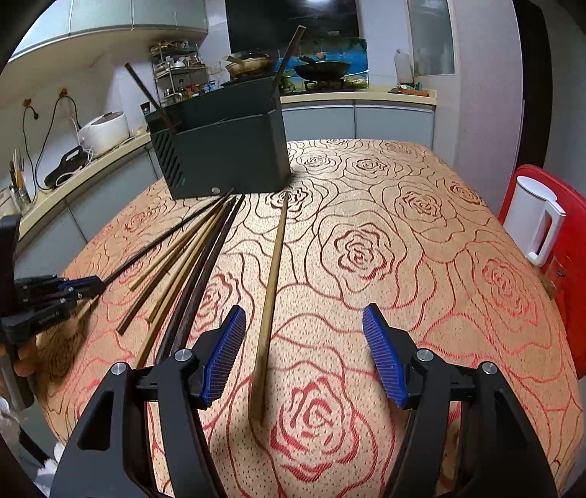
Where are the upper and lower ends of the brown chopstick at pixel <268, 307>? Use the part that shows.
<287, 193> and <254, 420>
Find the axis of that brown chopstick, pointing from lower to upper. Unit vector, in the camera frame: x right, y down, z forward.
x=0.06, y=-0.64, z=0.76
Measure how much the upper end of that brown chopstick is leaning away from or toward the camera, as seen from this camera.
46° away
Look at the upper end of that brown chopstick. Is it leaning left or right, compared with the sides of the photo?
Right
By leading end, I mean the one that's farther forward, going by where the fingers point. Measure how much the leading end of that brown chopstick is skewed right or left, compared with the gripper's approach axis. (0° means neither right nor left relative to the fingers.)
1° right
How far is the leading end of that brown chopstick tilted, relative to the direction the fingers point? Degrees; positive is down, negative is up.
-26
